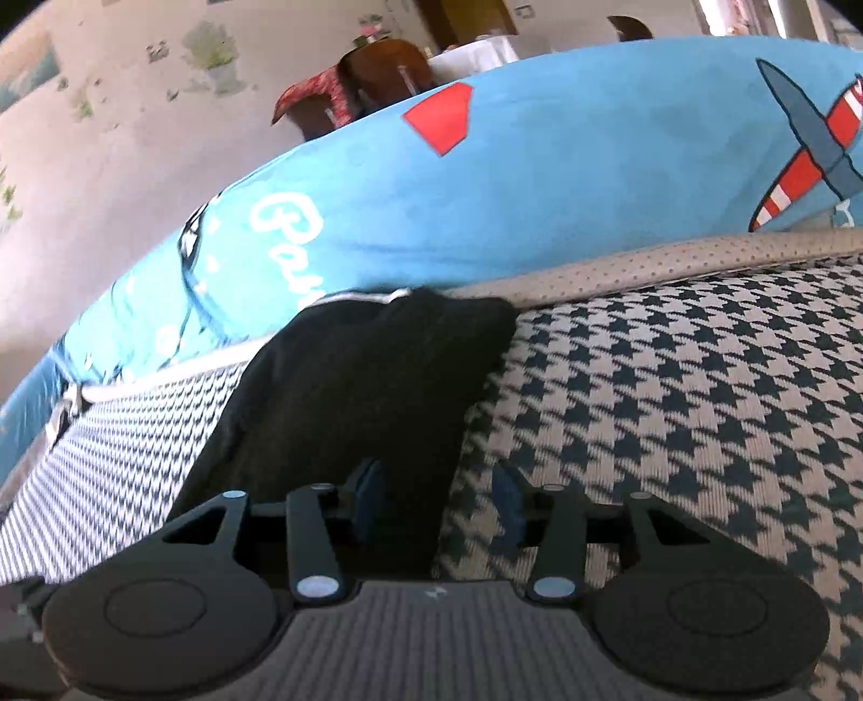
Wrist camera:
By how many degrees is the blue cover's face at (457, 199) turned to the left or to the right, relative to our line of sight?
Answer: to the left by 17°
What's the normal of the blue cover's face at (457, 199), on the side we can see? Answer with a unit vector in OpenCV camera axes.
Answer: (-0.34, 0.36, -0.87)
